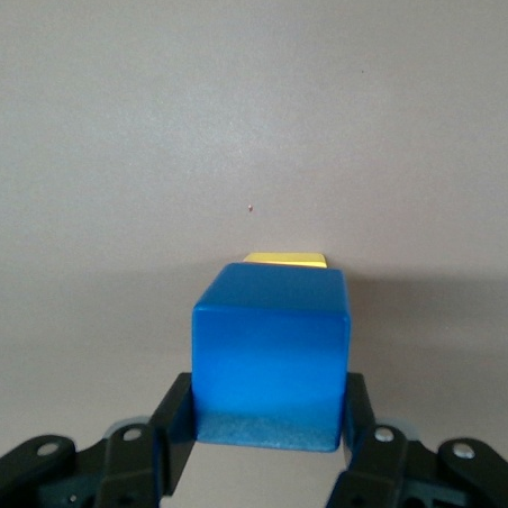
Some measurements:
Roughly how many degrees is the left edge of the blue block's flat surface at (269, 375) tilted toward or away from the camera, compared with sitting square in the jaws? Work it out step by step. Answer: Normal (right, down, forward): (-0.17, 0.17, -0.97)
Line between the fingertips: (0.99, -0.01, -0.10)
Result: 4 degrees away from the camera.
